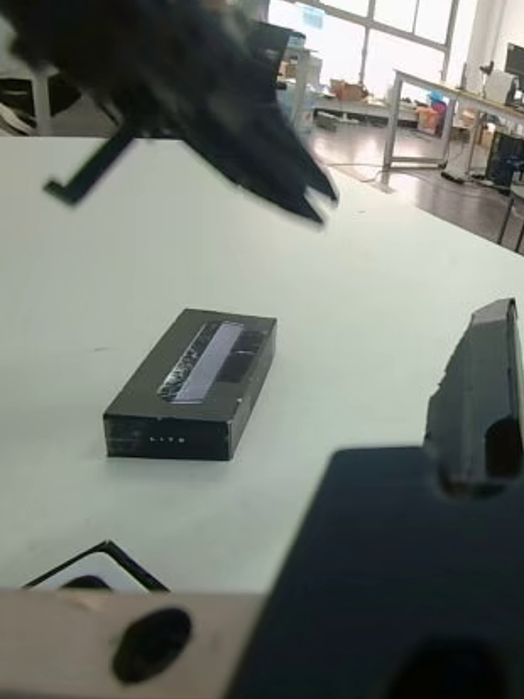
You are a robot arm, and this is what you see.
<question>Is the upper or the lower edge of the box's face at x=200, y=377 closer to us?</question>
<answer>The lower edge.</answer>
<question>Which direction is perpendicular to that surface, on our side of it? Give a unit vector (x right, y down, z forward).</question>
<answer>(0.04, -0.85, -0.52)</answer>
